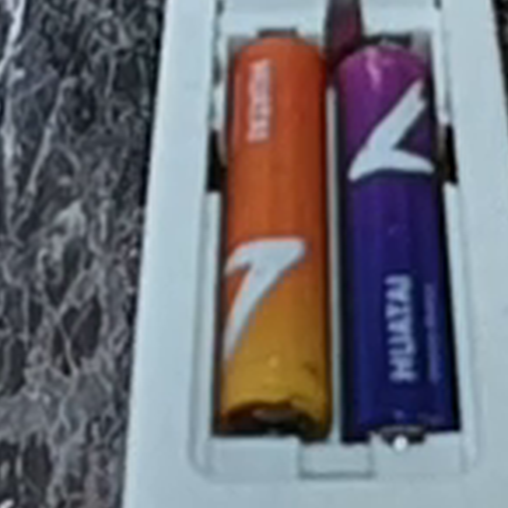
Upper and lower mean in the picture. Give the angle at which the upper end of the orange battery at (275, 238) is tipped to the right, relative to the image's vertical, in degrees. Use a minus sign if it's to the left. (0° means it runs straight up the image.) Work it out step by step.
Ends: upper (274, 36); lower (278, 440)
Result: 0
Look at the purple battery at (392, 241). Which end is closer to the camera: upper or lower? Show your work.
Ends: upper (378, 43); lower (405, 439)
Axis, lower to upper (right, down, forward): x=0.00, y=-0.86, z=0.51
Result: Lower
